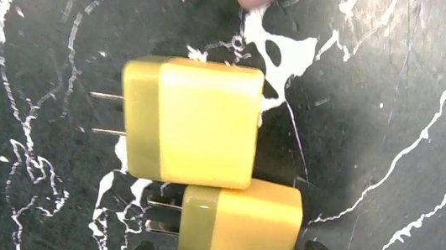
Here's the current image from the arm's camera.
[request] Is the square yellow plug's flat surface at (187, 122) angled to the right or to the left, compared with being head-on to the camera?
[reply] To the left.
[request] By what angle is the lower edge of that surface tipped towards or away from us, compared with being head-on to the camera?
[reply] 16° away from us.
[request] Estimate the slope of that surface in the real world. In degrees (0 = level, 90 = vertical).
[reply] 3°.
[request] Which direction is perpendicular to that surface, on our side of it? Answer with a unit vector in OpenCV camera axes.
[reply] x=-0.12, y=0.27, z=-0.96
